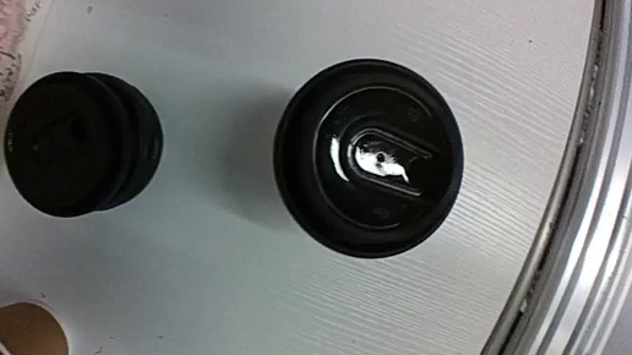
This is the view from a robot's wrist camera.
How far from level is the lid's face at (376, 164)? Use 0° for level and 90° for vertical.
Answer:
2°.
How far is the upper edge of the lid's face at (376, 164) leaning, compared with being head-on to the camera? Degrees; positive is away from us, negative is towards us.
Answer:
3
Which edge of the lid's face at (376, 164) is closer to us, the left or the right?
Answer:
The left edge.
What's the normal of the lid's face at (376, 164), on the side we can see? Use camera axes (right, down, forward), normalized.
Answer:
x=0.10, y=-0.02, z=-0.99
